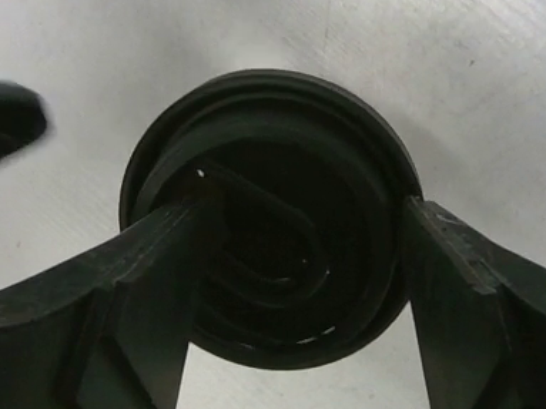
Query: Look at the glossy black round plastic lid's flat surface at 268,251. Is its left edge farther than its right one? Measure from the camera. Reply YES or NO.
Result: YES
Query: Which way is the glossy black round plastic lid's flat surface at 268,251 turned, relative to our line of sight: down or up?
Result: down
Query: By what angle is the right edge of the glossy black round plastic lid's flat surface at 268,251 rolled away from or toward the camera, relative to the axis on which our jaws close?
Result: toward by 7 degrees
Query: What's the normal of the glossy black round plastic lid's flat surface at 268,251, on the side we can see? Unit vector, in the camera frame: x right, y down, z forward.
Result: (-0.17, 0.37, -0.91)
